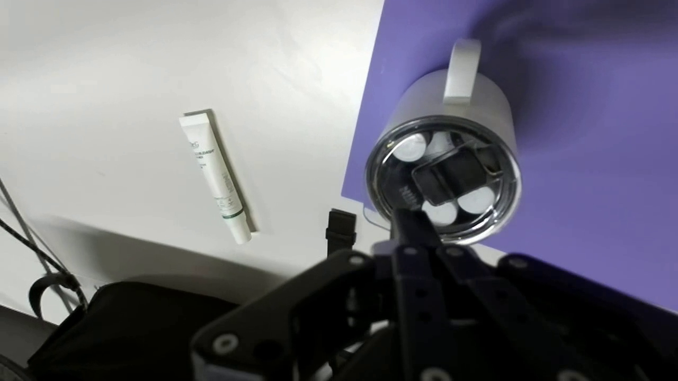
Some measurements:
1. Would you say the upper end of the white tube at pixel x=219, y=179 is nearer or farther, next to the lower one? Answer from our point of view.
nearer
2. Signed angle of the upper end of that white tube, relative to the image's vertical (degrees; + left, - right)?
23
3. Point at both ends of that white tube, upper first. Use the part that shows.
x=191, y=114 and x=245, y=242
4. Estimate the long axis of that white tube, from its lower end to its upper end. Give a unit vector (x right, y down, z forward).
x=-0.25, y=-0.88, z=-0.41
